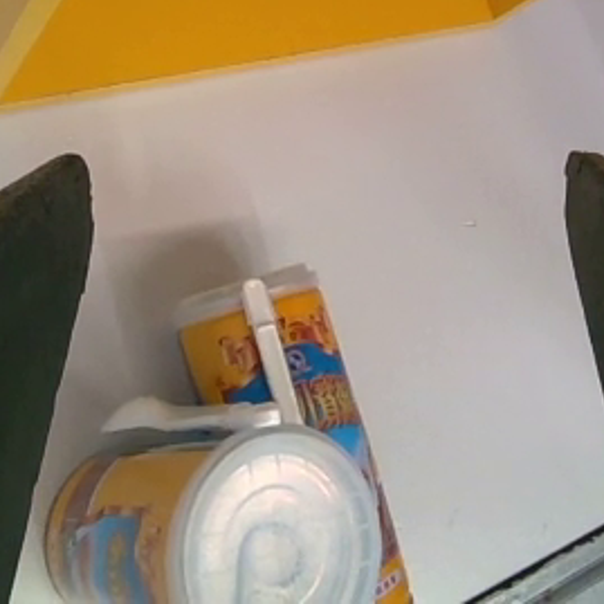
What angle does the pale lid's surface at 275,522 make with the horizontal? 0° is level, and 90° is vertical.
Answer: 4 degrees
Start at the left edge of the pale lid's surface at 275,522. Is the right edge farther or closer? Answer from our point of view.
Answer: farther
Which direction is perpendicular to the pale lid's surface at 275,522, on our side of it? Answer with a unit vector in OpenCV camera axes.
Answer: x=0.42, y=-0.12, z=-0.90
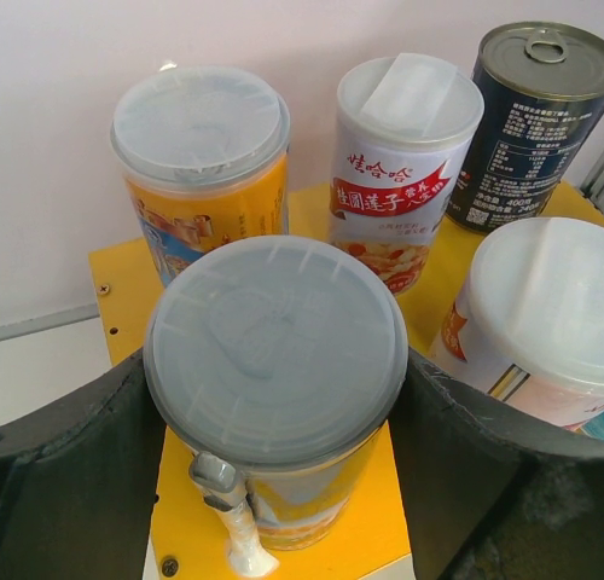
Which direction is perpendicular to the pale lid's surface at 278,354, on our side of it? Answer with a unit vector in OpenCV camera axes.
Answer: x=0.03, y=-0.56, z=-0.83
